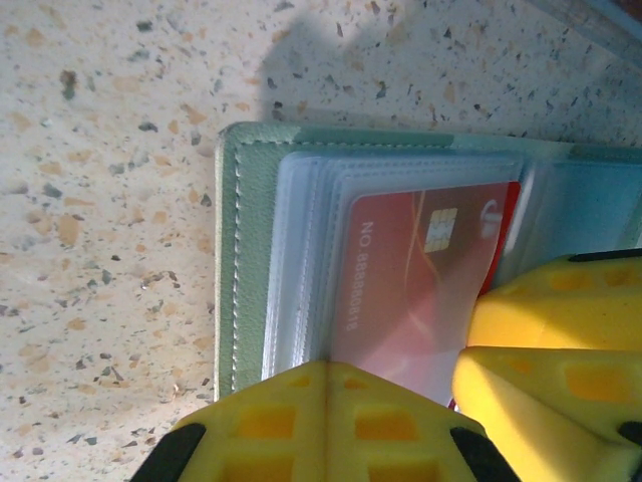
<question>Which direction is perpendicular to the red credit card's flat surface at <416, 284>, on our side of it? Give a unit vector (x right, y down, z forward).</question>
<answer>x=0.48, y=0.33, z=-0.81</answer>
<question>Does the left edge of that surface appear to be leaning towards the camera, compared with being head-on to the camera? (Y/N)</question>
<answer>Y</answer>
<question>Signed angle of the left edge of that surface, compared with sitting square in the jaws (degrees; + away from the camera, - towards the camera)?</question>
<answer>-30</answer>
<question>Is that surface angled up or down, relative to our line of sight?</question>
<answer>down</answer>
